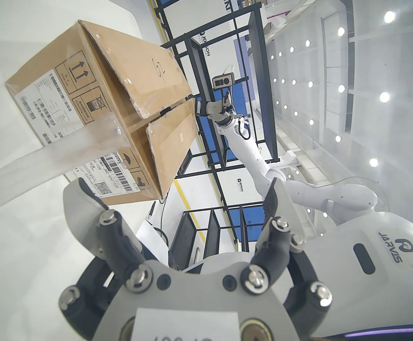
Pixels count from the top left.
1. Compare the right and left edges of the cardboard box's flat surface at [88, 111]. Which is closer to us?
Right.
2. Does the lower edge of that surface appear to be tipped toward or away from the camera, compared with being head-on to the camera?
Away.
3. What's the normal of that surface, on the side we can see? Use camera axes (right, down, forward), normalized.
x=-0.10, y=0.51, z=-0.86
